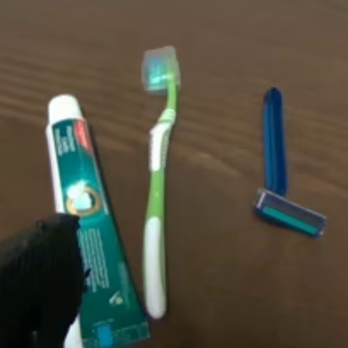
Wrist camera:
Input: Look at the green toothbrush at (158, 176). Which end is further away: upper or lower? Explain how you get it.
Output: Ends: upper (168, 46); lower (148, 319)
Axis, lower to upper (right, down, forward): x=0.01, y=-0.74, z=0.68
Result: the upper end
